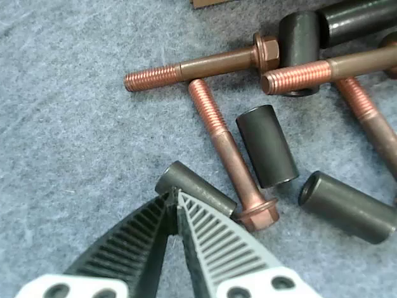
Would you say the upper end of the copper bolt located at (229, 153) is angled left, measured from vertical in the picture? yes
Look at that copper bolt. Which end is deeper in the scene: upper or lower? upper
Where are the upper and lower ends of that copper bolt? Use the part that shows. (193, 80) and (266, 227)
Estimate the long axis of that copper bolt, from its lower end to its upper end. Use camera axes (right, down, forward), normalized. [-0.41, -0.88, 0.25]
